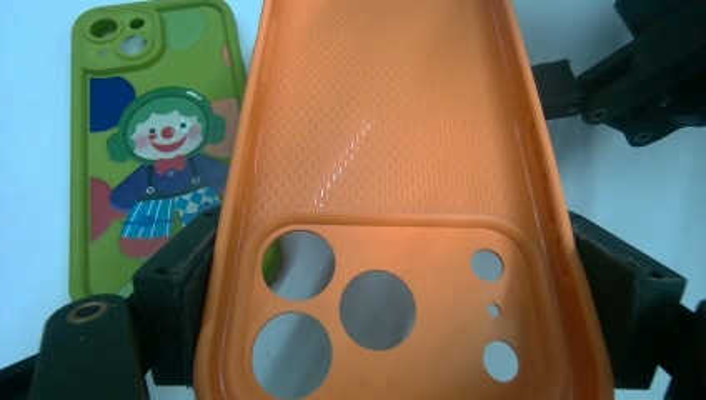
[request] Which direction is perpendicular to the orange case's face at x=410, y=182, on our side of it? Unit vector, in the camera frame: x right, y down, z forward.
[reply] (0.03, -0.42, -0.91)
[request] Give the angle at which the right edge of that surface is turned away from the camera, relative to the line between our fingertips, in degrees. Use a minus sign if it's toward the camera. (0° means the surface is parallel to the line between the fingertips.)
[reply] 2
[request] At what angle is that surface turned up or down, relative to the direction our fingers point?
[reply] 43° up
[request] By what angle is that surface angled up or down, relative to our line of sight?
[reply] 28° up
